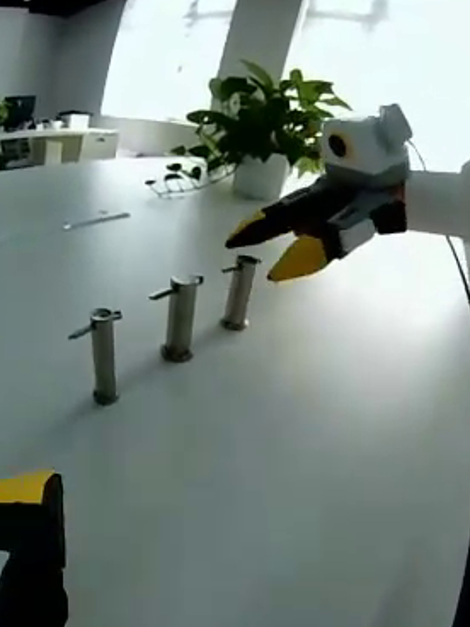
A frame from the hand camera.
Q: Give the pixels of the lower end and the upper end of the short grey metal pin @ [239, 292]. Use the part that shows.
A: [232, 330] and [247, 255]
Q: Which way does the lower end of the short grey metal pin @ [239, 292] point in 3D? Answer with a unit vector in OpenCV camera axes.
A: (-0.18, 0.90, 0.40)
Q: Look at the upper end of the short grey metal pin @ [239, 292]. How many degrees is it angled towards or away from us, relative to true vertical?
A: 5° away
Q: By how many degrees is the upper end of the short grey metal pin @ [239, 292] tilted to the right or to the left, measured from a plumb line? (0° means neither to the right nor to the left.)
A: 1° left
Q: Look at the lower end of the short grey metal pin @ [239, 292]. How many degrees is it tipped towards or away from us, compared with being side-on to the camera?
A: 20° away
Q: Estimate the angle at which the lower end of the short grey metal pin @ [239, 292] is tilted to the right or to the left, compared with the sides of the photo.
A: 11° left
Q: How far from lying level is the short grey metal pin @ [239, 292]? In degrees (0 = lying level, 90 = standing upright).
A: 85°
